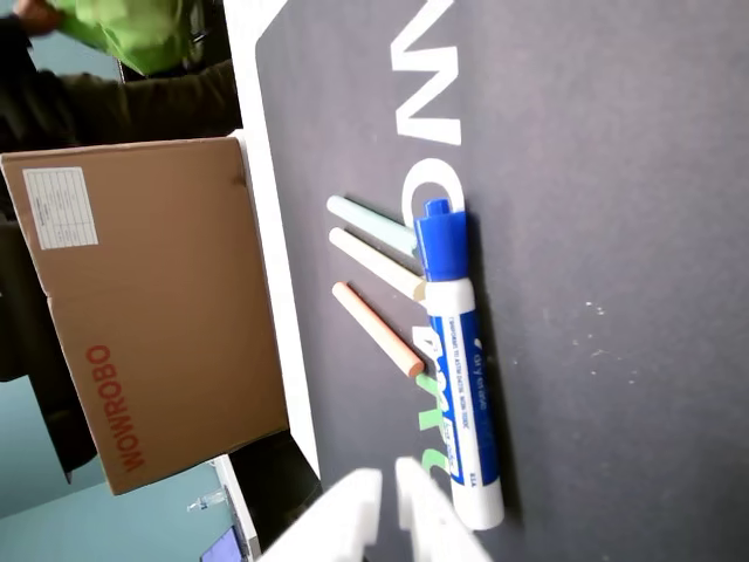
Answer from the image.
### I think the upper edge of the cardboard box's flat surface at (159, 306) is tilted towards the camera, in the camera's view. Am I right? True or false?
True

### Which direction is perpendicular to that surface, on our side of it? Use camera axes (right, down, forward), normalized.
(0.50, 0.21, -0.84)

